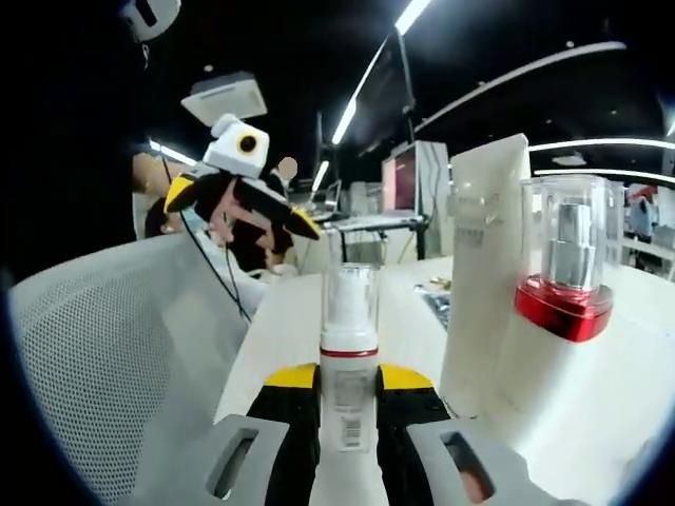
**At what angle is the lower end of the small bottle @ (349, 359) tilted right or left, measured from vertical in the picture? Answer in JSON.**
{"direction": "none", "degrees": 0}

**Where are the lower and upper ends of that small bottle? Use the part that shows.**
(349, 451) and (349, 264)

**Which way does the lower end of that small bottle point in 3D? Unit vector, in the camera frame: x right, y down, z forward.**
(-0.01, 0.99, -0.12)

